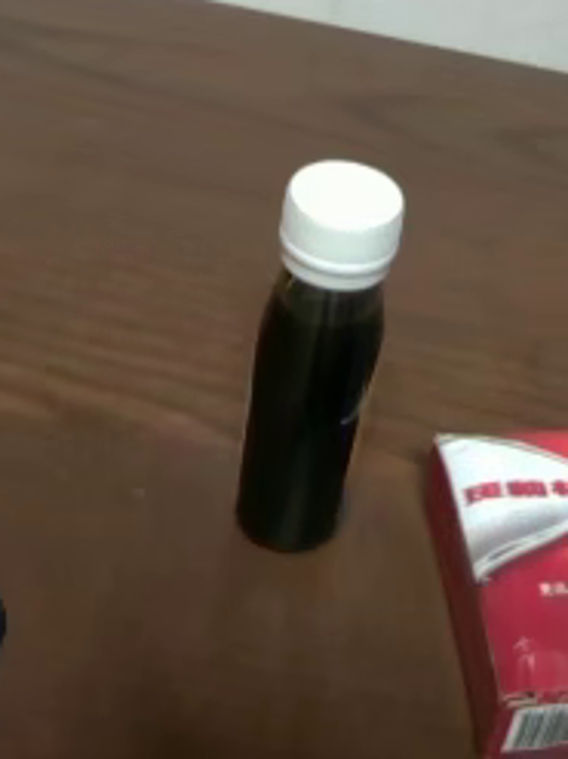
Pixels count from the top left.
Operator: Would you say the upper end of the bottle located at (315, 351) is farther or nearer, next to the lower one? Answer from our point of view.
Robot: nearer
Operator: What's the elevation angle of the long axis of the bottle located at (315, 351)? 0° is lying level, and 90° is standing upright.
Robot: 88 degrees
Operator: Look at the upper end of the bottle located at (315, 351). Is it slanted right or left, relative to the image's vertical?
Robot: right
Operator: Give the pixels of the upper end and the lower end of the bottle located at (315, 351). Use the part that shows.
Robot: (350, 162) and (279, 550)
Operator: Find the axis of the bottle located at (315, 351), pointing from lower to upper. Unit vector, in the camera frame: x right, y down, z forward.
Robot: (0.11, -0.73, -0.67)
